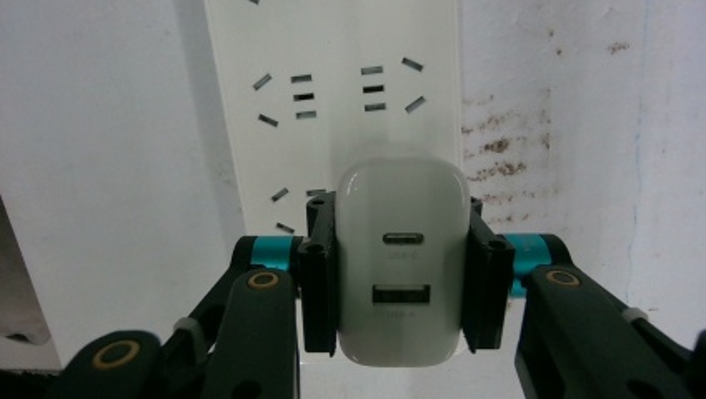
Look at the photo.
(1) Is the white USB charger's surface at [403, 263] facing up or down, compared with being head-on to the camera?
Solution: down
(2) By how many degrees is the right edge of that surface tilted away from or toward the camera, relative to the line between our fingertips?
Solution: 1° toward the camera
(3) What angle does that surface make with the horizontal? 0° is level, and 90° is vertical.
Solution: 3°
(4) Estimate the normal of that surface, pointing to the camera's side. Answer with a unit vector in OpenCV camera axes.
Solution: [-0.01, 0.22, -0.98]
